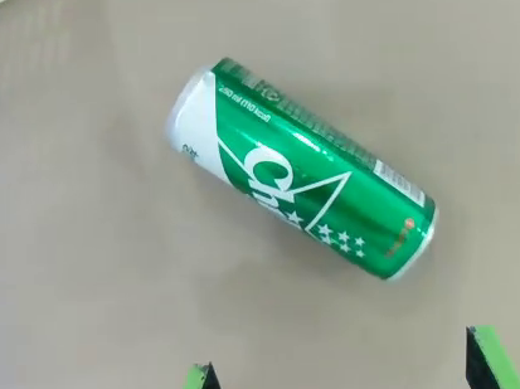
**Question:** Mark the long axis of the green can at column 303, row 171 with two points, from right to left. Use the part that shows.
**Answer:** column 422, row 253 and column 182, row 90

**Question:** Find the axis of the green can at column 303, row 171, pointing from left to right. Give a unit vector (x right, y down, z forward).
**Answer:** x=0.83, y=0.55, z=0.02

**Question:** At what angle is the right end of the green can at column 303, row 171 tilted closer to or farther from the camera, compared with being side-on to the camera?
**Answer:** 4° farther from the camera

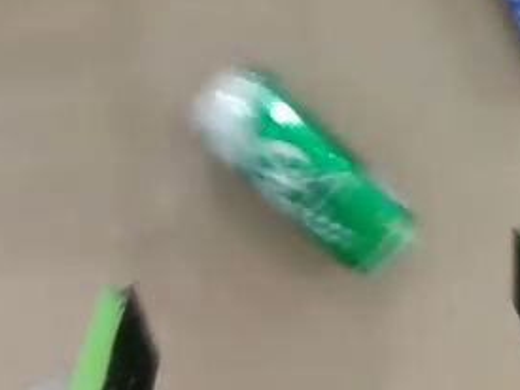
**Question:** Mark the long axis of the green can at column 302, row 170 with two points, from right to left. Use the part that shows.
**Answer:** column 395, row 257 and column 210, row 81

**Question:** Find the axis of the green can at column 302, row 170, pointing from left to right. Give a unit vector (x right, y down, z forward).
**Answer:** x=0.72, y=0.69, z=0.09

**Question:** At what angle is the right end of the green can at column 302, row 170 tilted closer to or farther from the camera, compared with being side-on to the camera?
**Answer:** 6° farther from the camera

